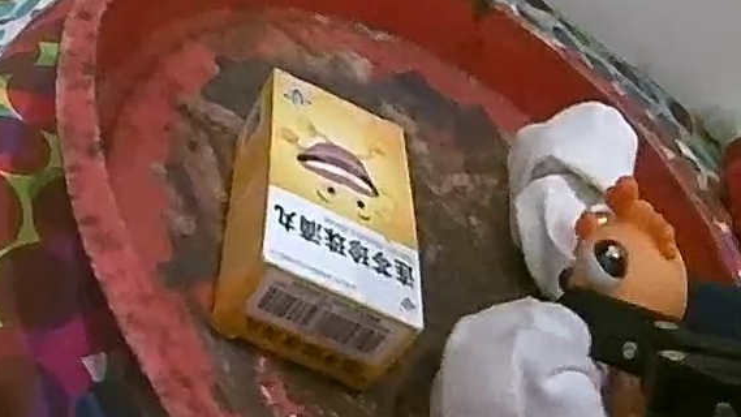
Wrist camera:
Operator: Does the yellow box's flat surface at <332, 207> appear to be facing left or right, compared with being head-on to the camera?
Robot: Right.
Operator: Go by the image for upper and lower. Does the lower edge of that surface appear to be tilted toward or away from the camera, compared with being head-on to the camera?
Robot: Toward the camera.
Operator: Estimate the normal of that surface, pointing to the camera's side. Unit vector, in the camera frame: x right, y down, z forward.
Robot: x=0.53, y=-0.65, z=-0.55
